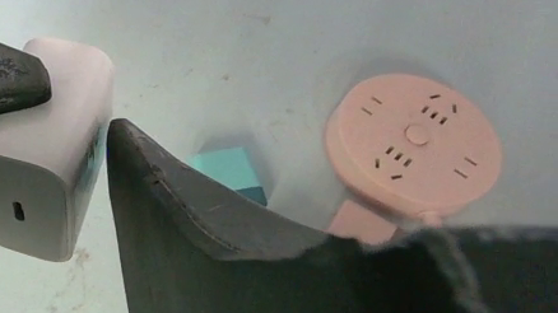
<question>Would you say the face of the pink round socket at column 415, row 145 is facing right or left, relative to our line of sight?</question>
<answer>right</answer>
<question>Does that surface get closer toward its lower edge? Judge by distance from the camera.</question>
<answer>yes</answer>
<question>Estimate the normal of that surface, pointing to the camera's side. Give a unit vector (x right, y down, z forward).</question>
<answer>x=0.24, y=-0.39, z=-0.89</answer>
